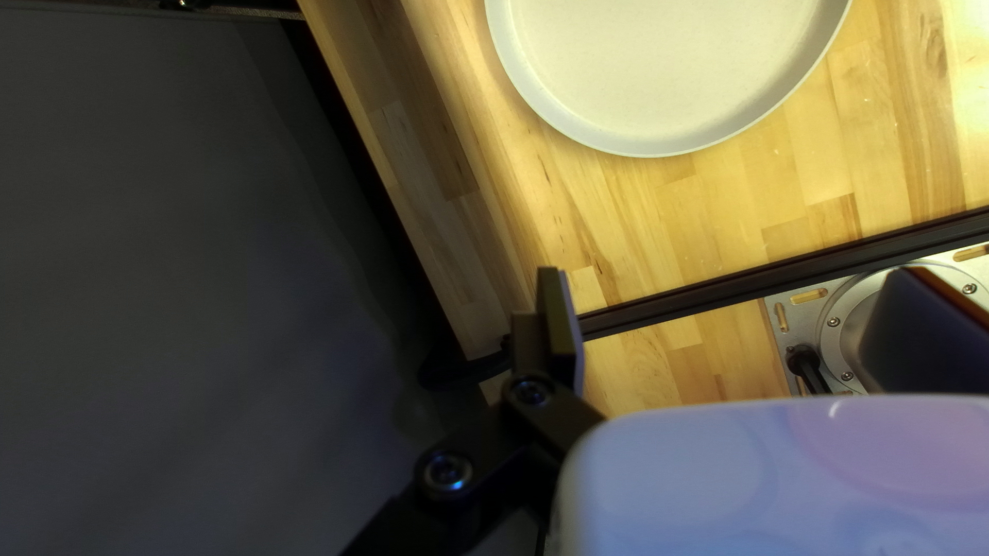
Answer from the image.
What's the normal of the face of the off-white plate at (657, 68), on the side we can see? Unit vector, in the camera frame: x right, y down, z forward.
(-0.20, 0.39, -0.90)
